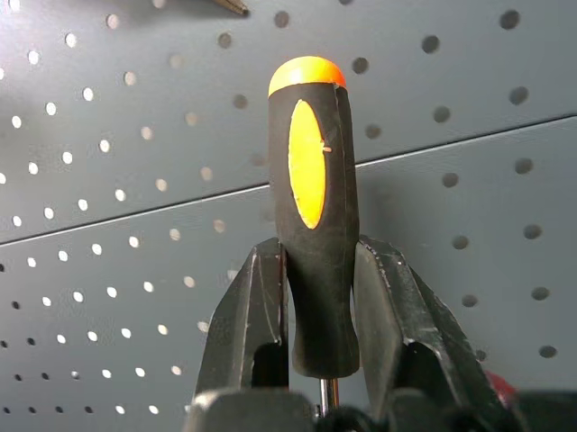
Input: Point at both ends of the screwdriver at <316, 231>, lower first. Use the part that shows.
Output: <331, 414> and <303, 57>
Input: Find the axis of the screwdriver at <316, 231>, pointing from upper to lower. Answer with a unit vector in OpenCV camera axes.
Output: [0.08, 1.00, 0.05]
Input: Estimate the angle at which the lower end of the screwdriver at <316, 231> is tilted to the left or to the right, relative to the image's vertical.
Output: 4° right
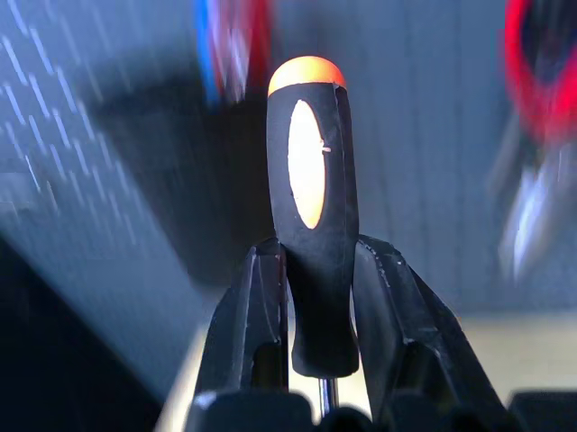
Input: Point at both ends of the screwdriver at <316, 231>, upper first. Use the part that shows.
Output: <302, 57> and <331, 414>
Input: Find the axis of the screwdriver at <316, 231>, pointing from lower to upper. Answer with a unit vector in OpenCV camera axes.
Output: [-0.09, -0.98, -0.16]
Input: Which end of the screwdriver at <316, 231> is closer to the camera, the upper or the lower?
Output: upper
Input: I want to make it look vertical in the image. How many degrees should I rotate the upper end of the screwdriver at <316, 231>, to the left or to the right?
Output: turn it 5° right
